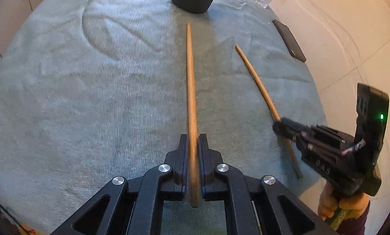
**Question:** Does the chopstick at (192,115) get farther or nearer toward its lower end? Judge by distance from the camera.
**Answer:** nearer

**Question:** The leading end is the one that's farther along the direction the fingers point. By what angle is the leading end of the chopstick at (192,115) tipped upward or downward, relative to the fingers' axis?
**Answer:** 43° up

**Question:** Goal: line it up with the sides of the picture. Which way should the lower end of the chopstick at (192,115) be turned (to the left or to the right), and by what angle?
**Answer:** turn it 2° left

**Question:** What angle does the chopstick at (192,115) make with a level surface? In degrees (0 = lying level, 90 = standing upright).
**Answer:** 7°

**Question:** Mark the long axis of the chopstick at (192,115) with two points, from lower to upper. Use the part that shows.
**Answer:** (196,207) and (188,22)

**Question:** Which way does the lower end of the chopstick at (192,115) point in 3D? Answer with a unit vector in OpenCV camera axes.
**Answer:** (0.04, 0.90, -0.43)

